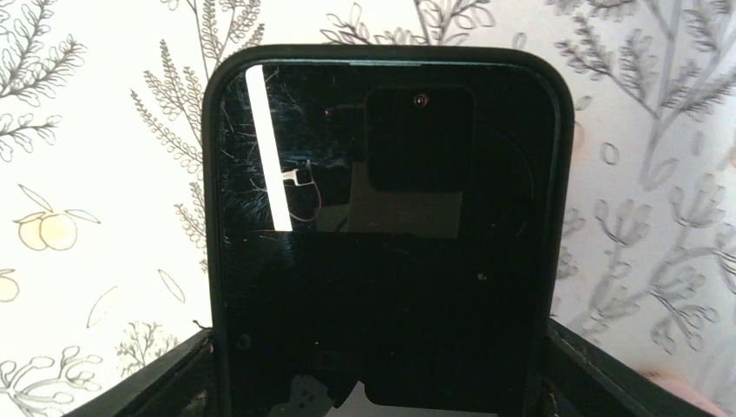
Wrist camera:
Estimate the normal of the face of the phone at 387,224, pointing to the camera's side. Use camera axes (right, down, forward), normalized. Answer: [-0.05, 0.18, -0.98]
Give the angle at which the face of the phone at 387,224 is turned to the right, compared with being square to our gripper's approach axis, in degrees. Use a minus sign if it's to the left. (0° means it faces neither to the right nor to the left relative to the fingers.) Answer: 0
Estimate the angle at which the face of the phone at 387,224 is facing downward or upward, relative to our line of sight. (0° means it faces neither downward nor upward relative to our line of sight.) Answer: Down by 13°
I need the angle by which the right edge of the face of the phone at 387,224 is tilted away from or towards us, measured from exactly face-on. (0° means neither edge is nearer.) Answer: 0°
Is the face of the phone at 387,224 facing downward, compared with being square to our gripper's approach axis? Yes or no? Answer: No
